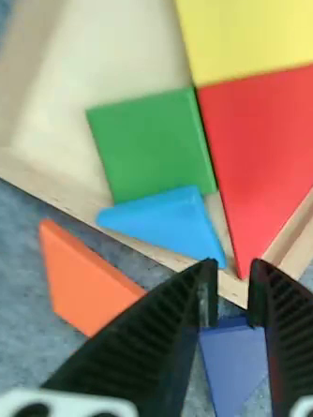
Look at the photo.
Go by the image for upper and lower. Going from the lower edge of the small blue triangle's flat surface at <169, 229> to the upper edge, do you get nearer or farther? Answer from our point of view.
Nearer.
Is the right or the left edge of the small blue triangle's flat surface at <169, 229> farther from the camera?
The left edge.
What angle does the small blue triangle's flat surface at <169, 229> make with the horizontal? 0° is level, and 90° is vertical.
12°.
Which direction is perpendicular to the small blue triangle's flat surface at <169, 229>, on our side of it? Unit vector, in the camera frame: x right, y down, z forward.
[-0.14, 0.54, -0.83]
